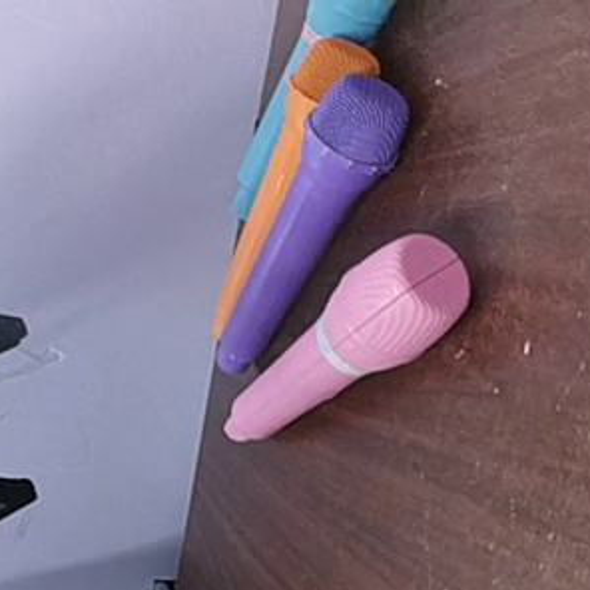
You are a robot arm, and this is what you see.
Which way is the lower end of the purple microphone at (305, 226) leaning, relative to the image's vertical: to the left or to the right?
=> Left.
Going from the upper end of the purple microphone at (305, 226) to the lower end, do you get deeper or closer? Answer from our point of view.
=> Deeper.
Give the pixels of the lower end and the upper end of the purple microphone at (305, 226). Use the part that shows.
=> (227, 372) and (385, 82)
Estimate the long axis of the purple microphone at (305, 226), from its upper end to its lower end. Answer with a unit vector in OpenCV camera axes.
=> [-0.35, 0.60, 0.72]
